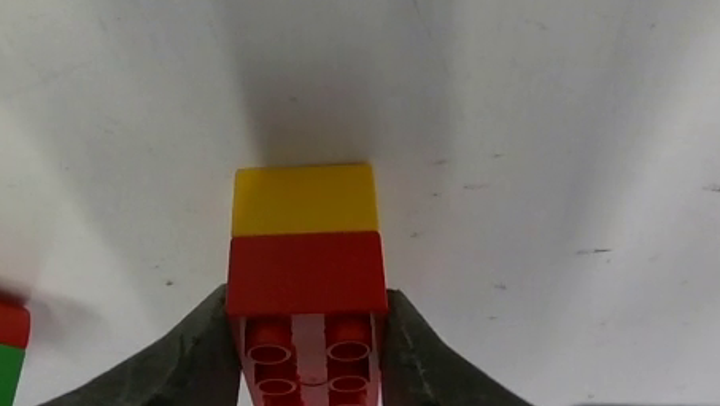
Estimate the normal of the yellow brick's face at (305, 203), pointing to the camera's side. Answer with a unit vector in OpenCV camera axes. x=0.01, y=-0.67, z=-0.74
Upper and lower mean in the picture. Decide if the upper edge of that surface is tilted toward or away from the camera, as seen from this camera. away
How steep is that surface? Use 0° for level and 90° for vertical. 87°
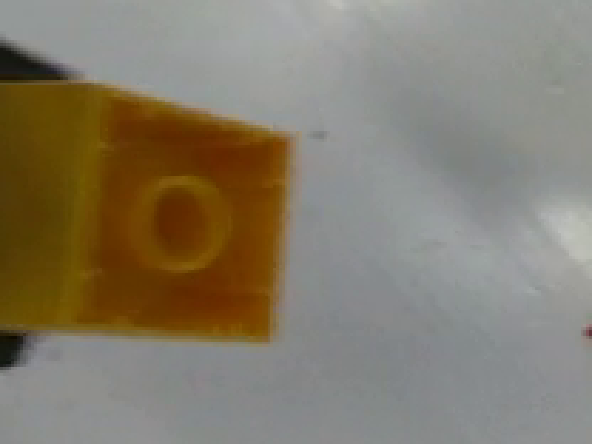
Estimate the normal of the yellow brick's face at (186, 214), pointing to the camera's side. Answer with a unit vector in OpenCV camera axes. x=0.70, y=0.00, z=-0.72
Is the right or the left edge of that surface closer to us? left
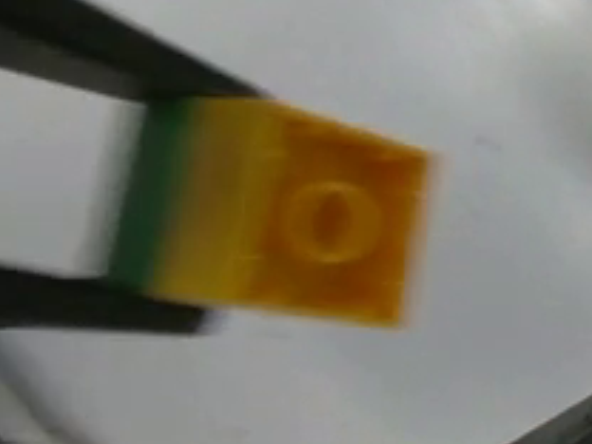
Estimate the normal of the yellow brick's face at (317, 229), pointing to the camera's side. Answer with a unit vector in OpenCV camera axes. x=0.56, y=0.02, z=-0.83
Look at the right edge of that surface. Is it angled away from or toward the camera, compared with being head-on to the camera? away
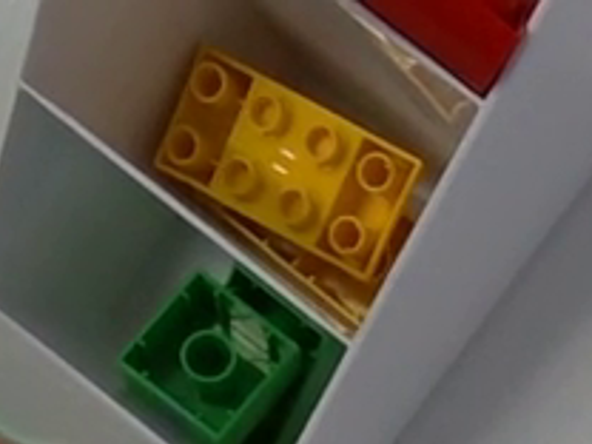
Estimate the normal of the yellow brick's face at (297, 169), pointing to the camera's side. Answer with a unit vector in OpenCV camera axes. x=-0.33, y=-0.17, z=-0.93
